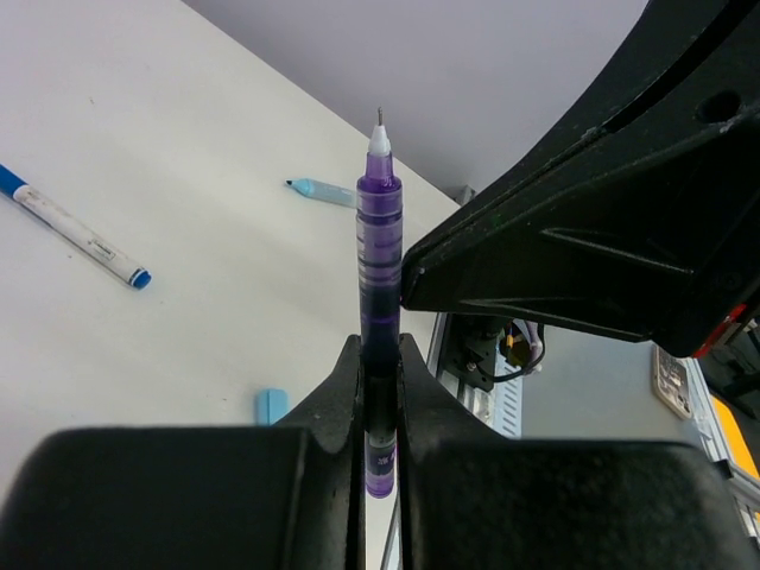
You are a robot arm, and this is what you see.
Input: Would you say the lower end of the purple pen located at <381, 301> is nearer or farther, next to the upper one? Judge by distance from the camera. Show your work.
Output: Ends: lower <381, 496>; upper <380, 109>
Axis, upper to lower (right, down, forward): x=0.00, y=0.88, z=0.48
Result: Farther.
